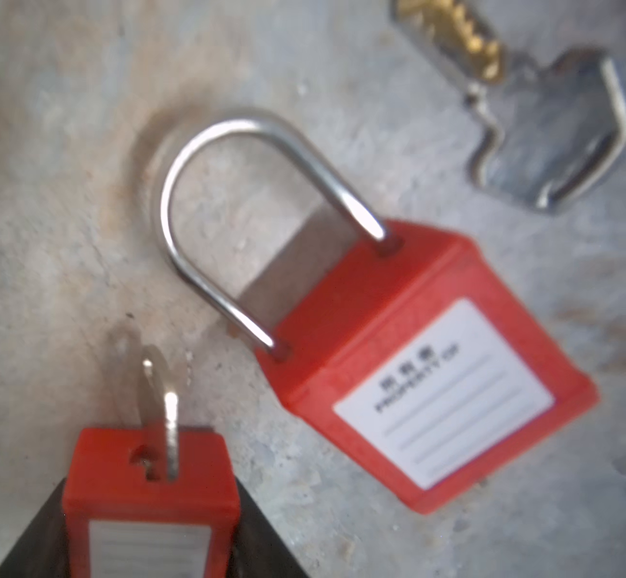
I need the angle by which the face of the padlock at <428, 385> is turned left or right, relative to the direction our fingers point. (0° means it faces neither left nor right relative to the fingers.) left by 3°
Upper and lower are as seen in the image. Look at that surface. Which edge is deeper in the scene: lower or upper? lower
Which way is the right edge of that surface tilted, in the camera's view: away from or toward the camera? away
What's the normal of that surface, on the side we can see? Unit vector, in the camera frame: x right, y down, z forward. (0.39, 0.33, -0.86)
